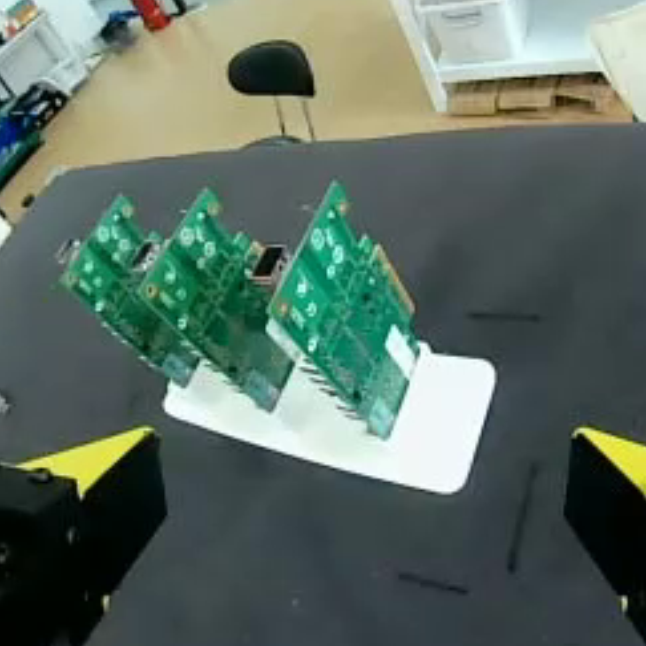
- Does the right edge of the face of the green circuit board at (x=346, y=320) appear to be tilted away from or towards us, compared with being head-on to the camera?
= away
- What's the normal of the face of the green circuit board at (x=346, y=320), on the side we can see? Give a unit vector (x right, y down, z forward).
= x=0.81, y=0.12, z=-0.58
